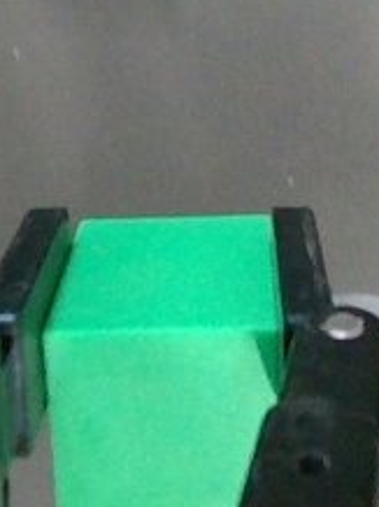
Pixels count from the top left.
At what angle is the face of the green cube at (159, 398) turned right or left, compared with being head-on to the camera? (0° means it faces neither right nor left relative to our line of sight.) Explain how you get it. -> Normal (right, down, forward): [-0.04, 0.47, -0.88]
Result: left by 5 degrees
